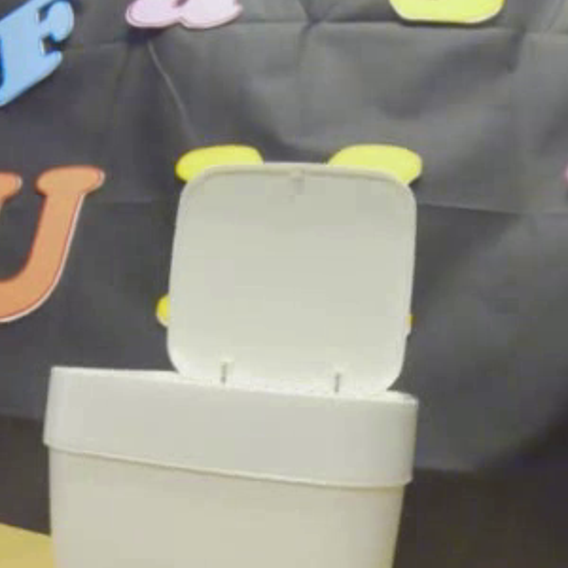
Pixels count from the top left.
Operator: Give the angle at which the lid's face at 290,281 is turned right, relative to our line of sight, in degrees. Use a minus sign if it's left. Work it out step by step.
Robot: Normal (right, down, forward): (-0.21, -0.05, -0.98)
Result: -11
